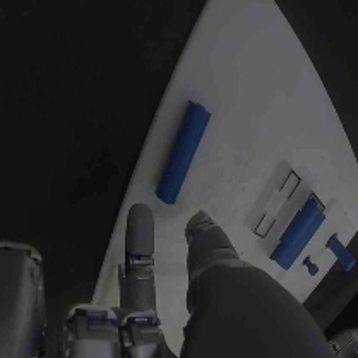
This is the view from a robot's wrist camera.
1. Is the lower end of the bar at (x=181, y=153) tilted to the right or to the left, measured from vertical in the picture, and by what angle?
21 degrees to the left
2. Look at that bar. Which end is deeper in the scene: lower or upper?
the lower end
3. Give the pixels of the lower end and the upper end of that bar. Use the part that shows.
(x=163, y=201) and (x=201, y=104)
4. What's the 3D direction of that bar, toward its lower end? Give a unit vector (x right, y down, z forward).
x=-0.42, y=0.86, z=0.27
